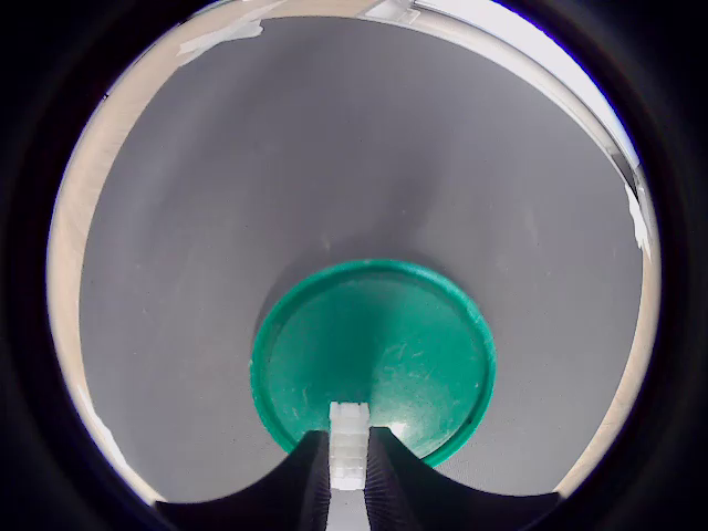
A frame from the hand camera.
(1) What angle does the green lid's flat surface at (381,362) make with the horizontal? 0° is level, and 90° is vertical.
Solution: 1 degree.
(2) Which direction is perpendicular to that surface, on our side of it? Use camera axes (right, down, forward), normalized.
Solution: (-0.02, -0.08, -1.00)
